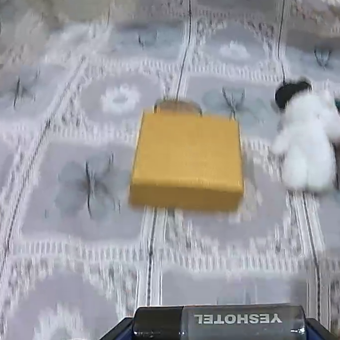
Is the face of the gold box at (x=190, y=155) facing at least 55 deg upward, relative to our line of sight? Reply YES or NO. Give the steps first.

Normal (right, down, forward): (0.06, -0.65, -0.76)
Result: NO

